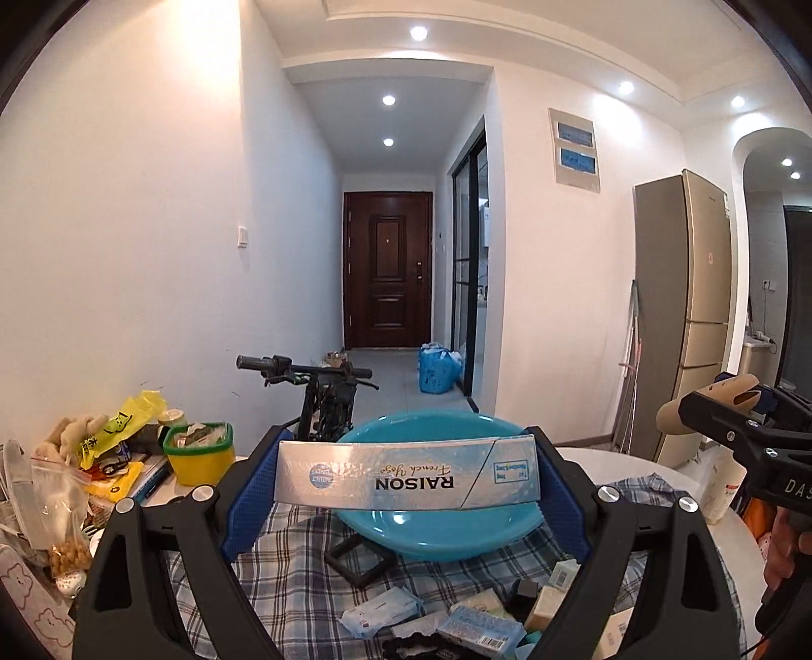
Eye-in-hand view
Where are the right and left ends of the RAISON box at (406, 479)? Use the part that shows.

(539, 470) and (273, 470)

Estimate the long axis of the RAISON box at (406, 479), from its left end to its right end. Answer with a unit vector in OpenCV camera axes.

[1.00, -0.04, -0.07]

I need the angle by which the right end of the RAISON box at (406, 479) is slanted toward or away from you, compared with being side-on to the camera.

toward by 5°

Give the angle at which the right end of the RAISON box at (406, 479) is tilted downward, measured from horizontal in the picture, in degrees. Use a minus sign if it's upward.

0

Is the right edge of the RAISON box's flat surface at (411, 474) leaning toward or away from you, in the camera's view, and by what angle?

toward by 3°

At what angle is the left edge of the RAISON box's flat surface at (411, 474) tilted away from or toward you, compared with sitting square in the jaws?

away by 5°

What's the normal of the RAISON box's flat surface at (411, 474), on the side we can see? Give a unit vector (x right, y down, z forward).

[-0.08, -0.47, -0.88]

